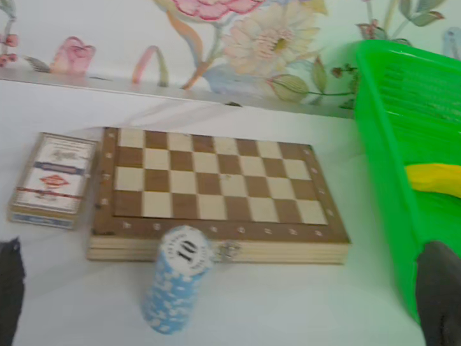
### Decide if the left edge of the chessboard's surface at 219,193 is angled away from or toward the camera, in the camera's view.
Toward

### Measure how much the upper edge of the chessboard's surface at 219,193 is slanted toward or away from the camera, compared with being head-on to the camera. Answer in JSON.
{"direction": "away", "degrees": 41}

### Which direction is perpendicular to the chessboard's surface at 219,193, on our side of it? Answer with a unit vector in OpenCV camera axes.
[0.25, -0.67, -0.70]

